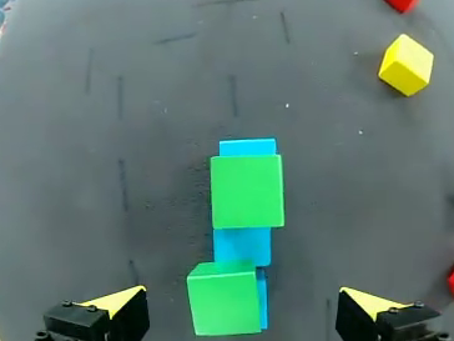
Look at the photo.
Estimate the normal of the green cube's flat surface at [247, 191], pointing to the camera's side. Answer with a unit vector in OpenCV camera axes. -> x=-0.09, y=-0.15, z=-0.98
